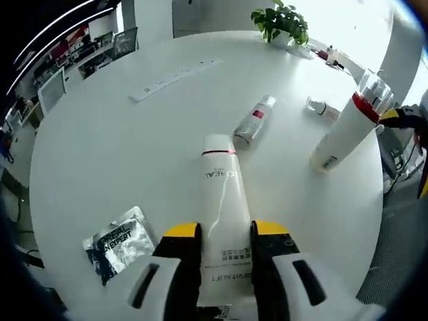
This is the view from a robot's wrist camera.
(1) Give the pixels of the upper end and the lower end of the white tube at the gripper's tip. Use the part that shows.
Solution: (218, 134) and (228, 305)
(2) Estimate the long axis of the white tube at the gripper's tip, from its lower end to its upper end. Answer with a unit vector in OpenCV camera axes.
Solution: (-0.01, -0.78, 0.62)
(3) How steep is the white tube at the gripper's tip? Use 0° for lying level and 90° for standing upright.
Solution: 7°
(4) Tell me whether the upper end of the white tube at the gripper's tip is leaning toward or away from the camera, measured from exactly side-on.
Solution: away
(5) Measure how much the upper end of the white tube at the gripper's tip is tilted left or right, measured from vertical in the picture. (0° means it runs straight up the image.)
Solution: left by 3°
